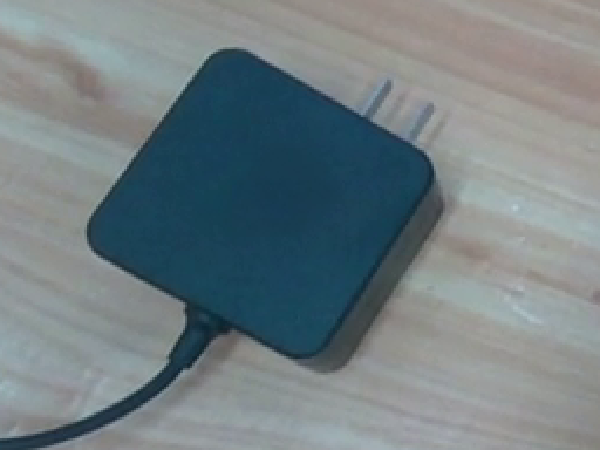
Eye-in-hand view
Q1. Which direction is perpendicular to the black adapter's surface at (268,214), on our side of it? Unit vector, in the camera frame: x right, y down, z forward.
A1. [-0.20, -0.26, -0.94]

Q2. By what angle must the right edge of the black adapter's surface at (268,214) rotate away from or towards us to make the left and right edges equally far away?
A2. Turn it away from us by 13°.

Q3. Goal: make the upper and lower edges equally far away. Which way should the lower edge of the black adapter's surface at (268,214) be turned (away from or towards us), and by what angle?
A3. Turn it away from us by 16°.

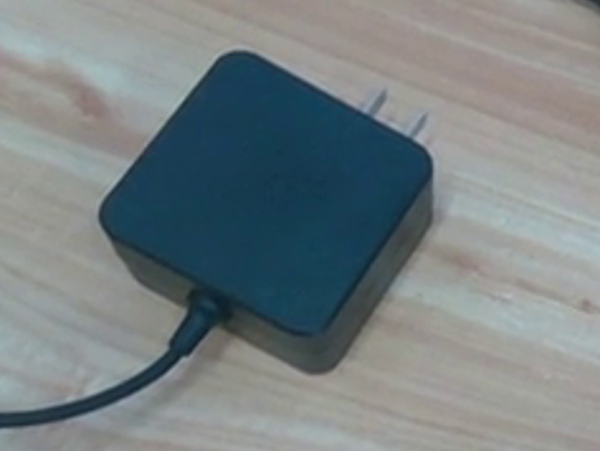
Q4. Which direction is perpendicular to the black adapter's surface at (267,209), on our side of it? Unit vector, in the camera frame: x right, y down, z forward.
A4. [-0.09, -0.44, -0.89]

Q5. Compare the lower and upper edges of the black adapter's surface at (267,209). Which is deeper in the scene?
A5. Upper.

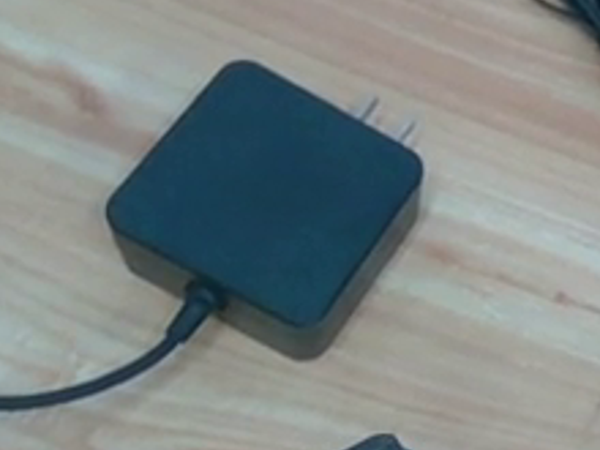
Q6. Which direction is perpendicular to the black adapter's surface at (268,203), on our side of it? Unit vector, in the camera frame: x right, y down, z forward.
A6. [-0.02, -0.42, -0.91]

